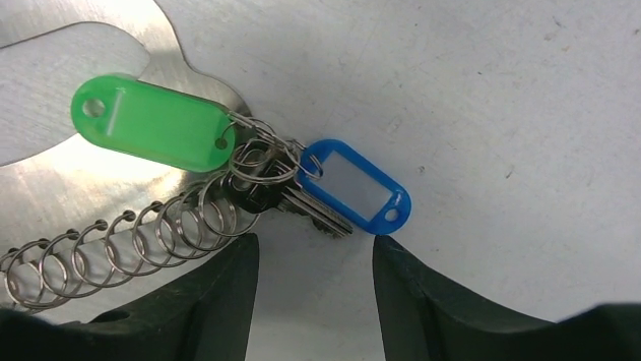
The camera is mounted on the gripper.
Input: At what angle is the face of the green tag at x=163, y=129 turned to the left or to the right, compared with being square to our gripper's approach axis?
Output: Right by 14°.
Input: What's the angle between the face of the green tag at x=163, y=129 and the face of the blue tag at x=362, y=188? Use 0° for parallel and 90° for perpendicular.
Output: 14°.
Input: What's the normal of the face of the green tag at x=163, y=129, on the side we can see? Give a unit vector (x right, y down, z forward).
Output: [0.18, 0.11, -0.98]
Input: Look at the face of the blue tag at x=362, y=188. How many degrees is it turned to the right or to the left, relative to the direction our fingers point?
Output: Right by 9°.
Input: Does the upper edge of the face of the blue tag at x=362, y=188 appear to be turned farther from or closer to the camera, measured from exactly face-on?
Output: Closer.
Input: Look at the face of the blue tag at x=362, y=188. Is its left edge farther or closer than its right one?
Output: Closer.
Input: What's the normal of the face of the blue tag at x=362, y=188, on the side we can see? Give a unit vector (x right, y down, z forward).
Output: [0.13, 0.34, -0.93]
